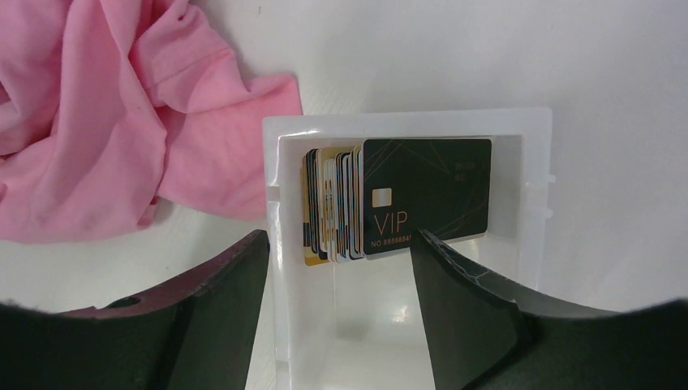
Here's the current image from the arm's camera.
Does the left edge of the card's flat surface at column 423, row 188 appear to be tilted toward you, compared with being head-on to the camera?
Yes
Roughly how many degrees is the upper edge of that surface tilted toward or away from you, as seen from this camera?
7 degrees toward
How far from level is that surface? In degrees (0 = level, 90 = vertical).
38 degrees
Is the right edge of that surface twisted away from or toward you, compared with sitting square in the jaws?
Away
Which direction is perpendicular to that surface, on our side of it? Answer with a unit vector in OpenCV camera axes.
(0.43, 0.10, -0.90)
